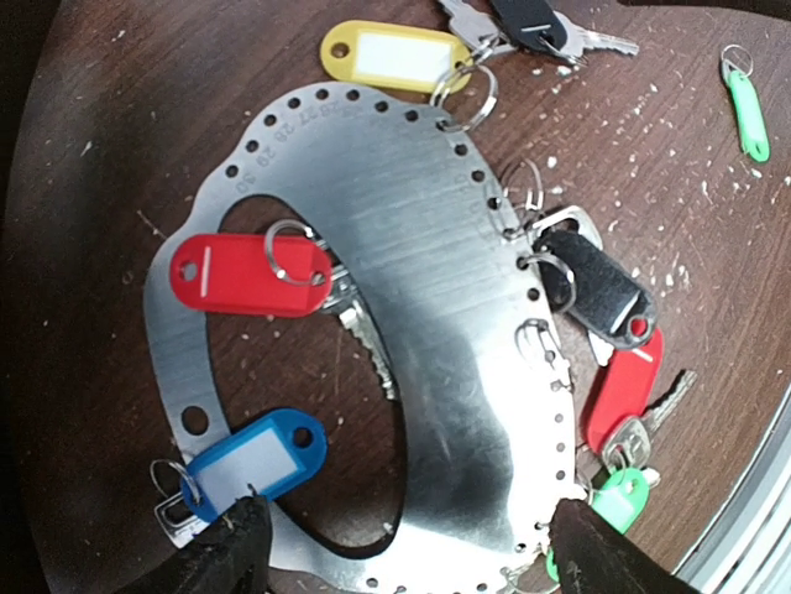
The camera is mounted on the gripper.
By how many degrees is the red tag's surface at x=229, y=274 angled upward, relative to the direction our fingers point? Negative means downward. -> 26
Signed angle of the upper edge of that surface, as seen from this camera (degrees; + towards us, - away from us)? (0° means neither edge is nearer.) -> -6
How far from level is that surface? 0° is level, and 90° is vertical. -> 4 degrees
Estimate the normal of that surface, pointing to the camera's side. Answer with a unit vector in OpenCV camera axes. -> [0.03, -0.05, -1.00]
